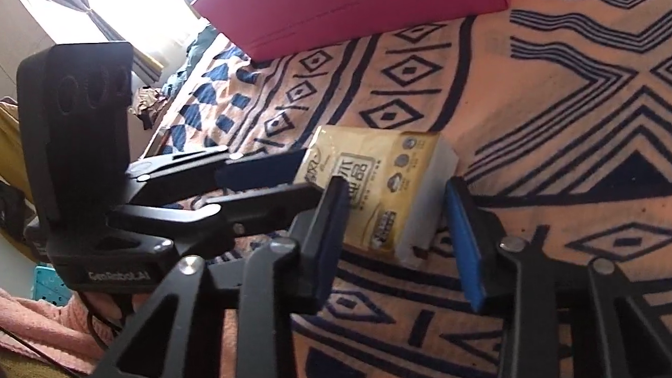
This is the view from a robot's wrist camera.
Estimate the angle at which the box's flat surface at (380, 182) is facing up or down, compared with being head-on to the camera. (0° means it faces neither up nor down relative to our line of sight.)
up by 14 degrees
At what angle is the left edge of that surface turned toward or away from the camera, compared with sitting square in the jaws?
away by 30 degrees
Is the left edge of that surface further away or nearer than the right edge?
further away
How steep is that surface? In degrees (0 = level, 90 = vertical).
9 degrees
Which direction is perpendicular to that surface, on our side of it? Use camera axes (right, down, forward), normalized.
[-0.64, -0.20, -0.74]
